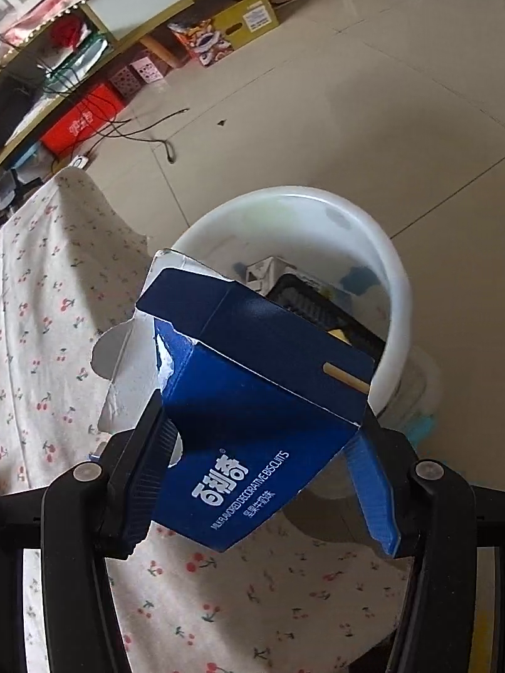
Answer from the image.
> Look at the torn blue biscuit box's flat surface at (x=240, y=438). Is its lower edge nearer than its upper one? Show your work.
Normal (right, down, forward): [-0.17, 0.47, -0.86]
Result: No
